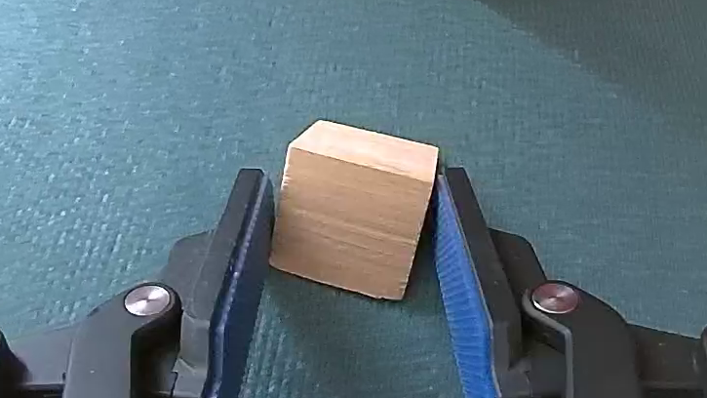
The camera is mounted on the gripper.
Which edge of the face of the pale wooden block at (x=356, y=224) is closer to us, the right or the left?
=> The right edge
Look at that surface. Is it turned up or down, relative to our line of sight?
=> Down
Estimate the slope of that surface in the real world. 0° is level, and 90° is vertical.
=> 49°
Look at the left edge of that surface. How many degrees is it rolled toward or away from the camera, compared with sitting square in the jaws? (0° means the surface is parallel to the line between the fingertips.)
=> Away from the camera by 11°
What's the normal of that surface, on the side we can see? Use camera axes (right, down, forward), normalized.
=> [-0.20, 0.38, -0.90]
